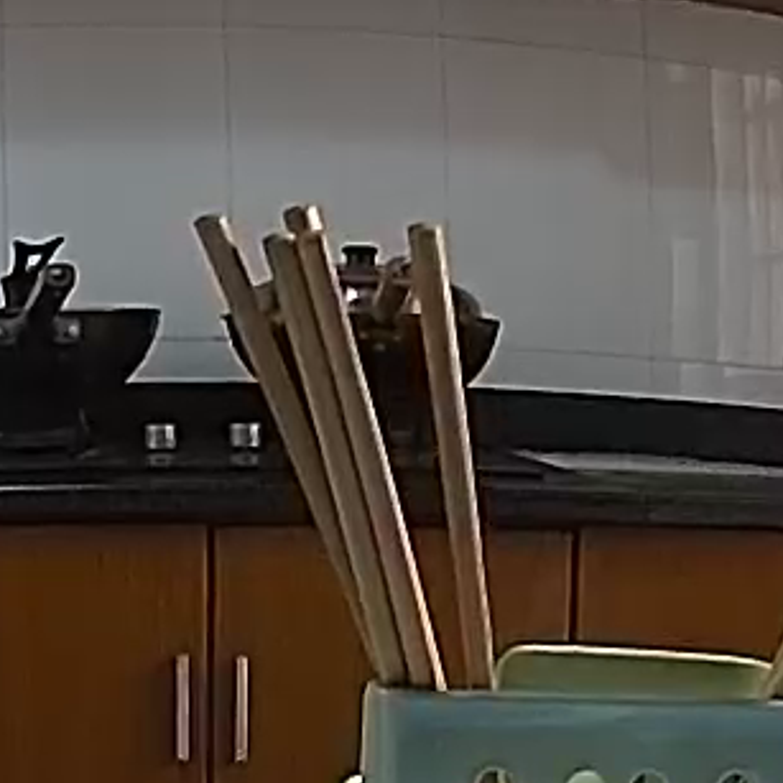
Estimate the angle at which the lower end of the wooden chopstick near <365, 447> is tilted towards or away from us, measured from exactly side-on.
Away by 26°.

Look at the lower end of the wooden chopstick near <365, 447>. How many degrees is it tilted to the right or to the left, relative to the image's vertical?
Right by 15°.

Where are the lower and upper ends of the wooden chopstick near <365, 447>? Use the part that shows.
<428, 691> and <295, 207>

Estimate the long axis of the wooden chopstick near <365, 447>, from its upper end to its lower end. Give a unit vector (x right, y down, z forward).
[0.22, 0.89, 0.40]

